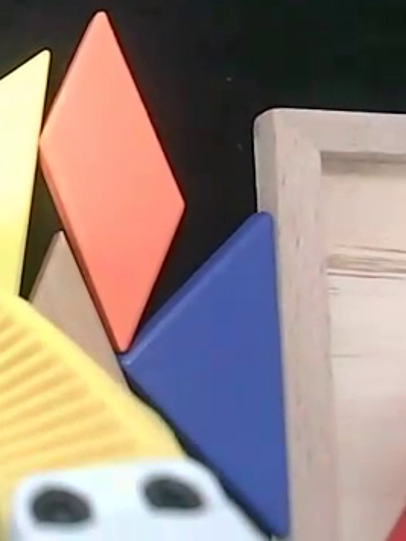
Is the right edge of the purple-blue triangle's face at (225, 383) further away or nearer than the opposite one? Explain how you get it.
Normal (right, down, forward): (0.42, -0.07, -0.91)
Result: Further away
